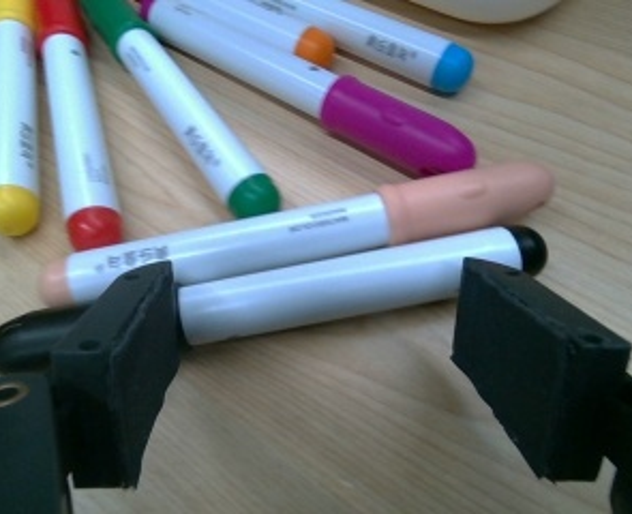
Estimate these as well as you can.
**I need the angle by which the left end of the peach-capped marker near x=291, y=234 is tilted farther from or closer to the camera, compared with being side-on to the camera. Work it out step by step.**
Ends: left x=37, y=279; right x=554, y=189
Axis, right to left (right, down, forward): [-0.98, 0.17, -0.11]
Result: Closer by 5°

